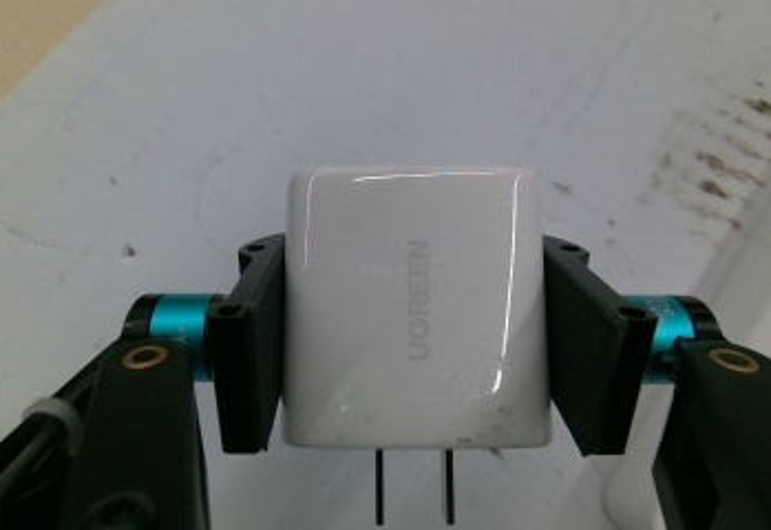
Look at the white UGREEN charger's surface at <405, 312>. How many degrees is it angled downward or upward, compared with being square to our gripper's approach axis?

Upward by 28°

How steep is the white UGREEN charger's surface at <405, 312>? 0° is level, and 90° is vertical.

5°

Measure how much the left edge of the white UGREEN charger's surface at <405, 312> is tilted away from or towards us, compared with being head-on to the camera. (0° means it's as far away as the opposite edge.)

Towards us by 2°

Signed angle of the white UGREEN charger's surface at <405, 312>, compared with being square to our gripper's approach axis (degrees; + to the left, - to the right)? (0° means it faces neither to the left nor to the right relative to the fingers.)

3

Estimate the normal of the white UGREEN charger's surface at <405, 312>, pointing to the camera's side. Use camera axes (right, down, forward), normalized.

x=0.00, y=-0.17, z=-0.98

